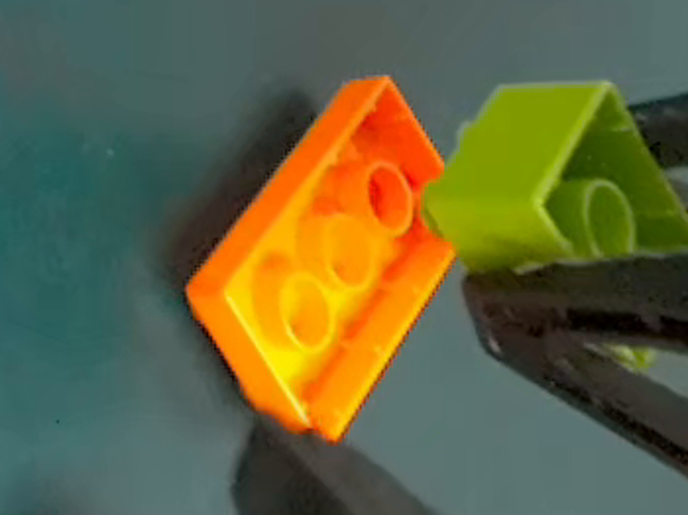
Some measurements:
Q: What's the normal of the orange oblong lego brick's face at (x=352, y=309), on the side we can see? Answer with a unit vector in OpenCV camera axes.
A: x=0.75, y=0.01, z=-0.67
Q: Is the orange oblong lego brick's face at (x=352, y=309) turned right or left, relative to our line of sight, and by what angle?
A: 48° right
